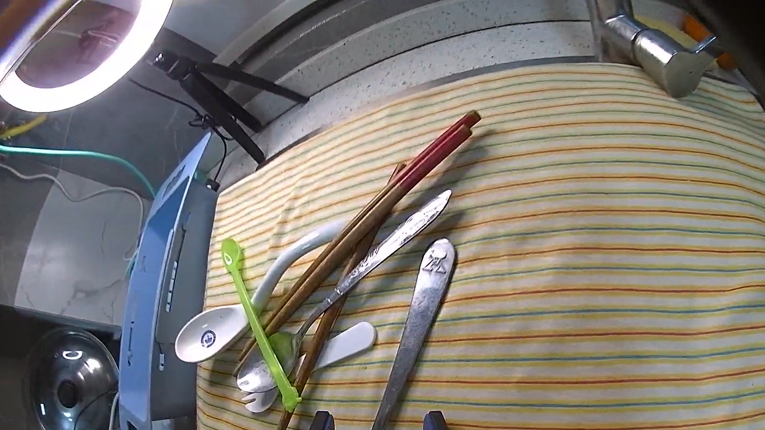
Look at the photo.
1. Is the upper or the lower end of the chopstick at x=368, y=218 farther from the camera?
The lower end
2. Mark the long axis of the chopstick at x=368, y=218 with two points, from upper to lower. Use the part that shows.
x=479, y=115 and x=267, y=334
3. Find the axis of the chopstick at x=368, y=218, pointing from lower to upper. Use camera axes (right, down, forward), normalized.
[0.69, -0.72, -0.12]
